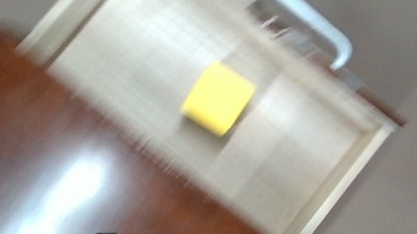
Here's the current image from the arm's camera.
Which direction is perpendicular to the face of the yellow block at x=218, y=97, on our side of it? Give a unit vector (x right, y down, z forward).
x=-0.03, y=-0.19, z=-0.98
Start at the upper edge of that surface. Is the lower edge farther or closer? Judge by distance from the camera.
Closer
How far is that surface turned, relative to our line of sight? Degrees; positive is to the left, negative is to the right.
1
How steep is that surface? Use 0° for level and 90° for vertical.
15°
